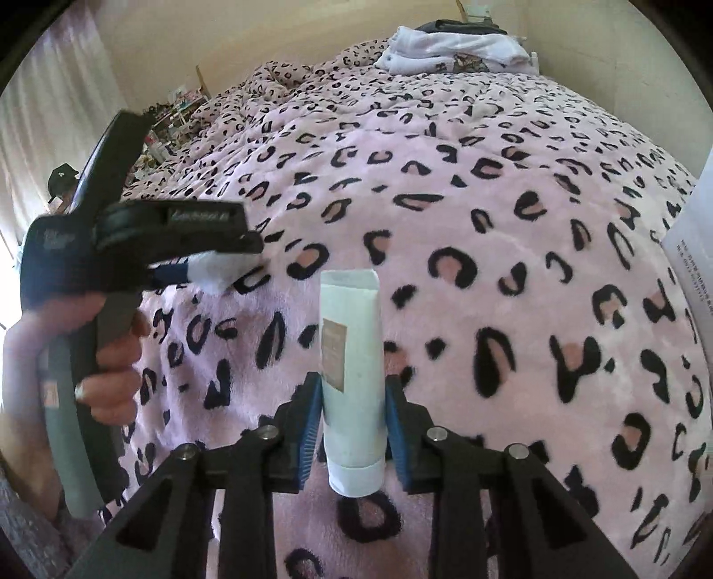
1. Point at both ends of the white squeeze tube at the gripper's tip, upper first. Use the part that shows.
x=349, y=270 and x=356, y=497
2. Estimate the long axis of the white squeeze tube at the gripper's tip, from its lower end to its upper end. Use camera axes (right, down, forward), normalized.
(-0.03, -1.00, 0.04)
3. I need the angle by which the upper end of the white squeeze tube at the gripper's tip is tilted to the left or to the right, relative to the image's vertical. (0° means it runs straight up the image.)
Left by 2°
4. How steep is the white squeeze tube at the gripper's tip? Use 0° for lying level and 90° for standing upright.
31°
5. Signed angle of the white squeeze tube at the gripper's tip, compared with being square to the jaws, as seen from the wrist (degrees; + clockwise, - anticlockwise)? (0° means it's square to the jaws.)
-2
